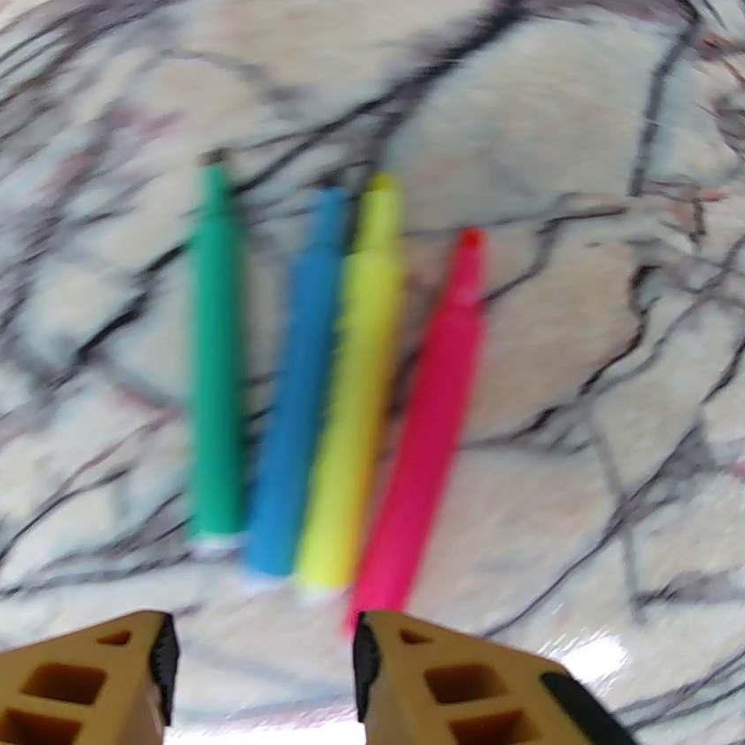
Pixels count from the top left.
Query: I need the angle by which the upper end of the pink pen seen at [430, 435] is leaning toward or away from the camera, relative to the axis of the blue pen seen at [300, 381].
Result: 0 degrees.
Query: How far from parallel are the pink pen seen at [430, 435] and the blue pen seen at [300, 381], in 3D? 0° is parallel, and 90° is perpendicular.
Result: 5 degrees.
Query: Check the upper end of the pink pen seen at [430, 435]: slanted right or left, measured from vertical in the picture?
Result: Right.
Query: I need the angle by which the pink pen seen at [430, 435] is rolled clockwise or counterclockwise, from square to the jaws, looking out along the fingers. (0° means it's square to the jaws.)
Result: Clockwise by 19 degrees.
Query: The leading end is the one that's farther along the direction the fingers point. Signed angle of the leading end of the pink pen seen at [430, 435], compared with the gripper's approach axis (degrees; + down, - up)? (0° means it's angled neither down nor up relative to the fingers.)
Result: -55
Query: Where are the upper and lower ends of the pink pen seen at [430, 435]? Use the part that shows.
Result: [476, 228] and [366, 635]
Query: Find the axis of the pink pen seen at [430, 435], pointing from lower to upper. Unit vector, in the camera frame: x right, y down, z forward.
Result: x=0.25, y=-0.97, z=0.06
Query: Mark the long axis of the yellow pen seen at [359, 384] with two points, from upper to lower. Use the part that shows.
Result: [383, 173] and [325, 592]
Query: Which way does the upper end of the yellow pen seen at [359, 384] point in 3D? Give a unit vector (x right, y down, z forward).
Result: x=0.13, y=-0.99, z=0.09
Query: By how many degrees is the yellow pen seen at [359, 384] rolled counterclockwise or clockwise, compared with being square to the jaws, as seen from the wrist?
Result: Clockwise by 12 degrees.
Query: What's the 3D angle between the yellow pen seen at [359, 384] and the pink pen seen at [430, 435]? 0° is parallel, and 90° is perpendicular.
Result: 7 degrees.
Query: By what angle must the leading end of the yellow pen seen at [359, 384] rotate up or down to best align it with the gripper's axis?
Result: Turn it down by 51 degrees.
